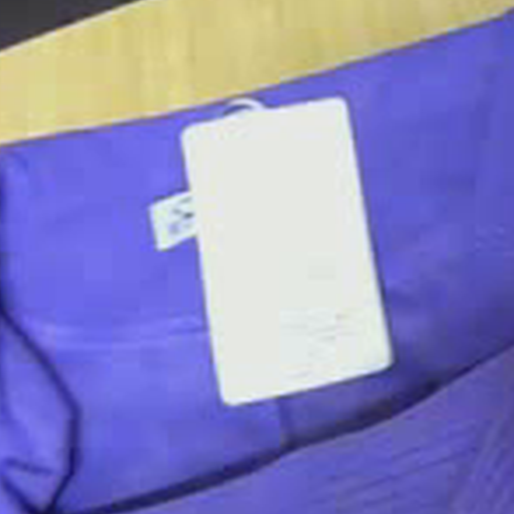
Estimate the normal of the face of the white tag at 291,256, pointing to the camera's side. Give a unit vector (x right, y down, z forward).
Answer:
x=-0.34, y=-0.38, z=-0.86
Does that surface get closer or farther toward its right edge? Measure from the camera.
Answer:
closer
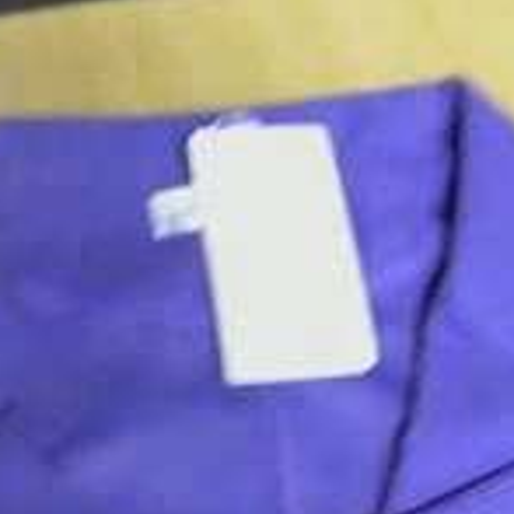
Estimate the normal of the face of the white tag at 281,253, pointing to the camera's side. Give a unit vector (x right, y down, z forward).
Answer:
x=0.13, y=-0.42, z=-0.90
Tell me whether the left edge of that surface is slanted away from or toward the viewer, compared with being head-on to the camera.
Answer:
toward
